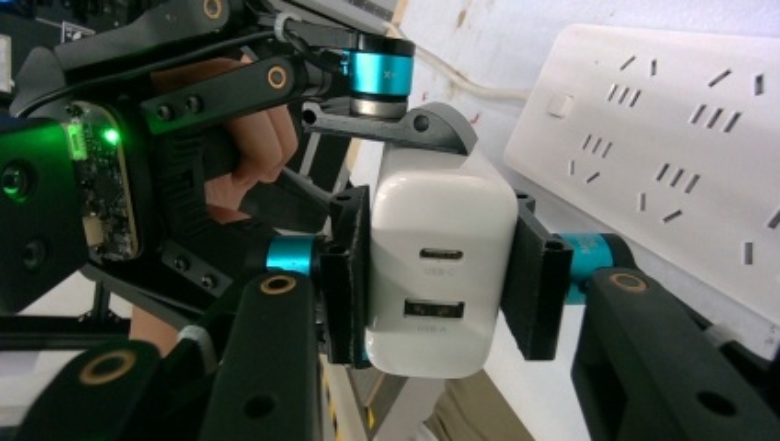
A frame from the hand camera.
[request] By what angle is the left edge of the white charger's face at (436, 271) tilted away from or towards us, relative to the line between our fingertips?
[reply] Away by 1 deg
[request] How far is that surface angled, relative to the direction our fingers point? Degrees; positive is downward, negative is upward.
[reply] 1
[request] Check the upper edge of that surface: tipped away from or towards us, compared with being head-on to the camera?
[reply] Towards
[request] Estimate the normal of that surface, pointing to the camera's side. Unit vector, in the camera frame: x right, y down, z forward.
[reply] [0.00, 0.32, -0.95]
